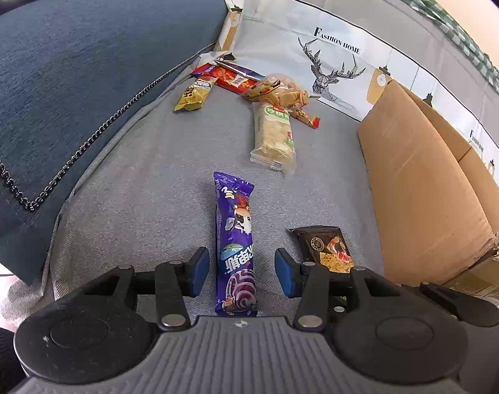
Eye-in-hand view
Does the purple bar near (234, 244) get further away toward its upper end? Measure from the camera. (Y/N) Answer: Y
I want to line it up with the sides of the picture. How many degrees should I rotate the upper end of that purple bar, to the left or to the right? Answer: 0°.
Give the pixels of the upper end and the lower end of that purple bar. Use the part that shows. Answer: (235, 171) and (235, 317)
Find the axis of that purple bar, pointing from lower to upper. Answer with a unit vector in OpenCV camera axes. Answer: (-0.03, -0.81, 0.59)
